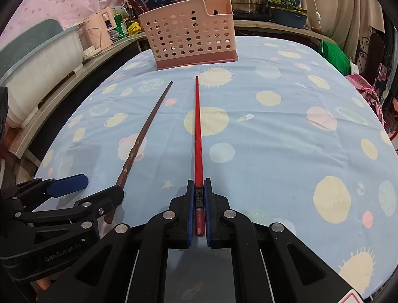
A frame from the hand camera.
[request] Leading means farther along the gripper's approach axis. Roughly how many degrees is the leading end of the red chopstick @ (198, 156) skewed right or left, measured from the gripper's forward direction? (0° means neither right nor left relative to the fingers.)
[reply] left by 2°
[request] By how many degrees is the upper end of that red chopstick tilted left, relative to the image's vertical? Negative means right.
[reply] 1
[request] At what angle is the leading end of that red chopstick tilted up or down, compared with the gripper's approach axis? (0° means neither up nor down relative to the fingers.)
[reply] up by 35°
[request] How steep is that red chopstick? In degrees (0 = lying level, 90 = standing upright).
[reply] 2°
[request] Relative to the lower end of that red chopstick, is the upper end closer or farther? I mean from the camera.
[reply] farther
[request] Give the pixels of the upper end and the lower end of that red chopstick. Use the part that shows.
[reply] (196, 75) and (200, 236)
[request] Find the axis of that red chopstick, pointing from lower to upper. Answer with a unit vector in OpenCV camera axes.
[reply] (-0.02, -0.78, 0.63)
